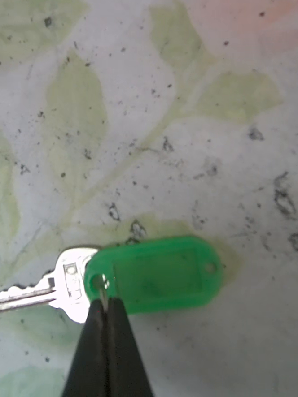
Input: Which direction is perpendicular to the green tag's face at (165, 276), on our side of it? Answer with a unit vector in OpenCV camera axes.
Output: x=-0.04, y=0.16, z=-0.99
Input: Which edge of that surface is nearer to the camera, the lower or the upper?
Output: upper
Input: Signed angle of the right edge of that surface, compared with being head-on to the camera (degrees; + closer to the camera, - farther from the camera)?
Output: 0
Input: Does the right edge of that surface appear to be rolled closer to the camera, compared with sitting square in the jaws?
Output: yes
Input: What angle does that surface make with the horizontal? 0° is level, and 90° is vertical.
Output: 1°
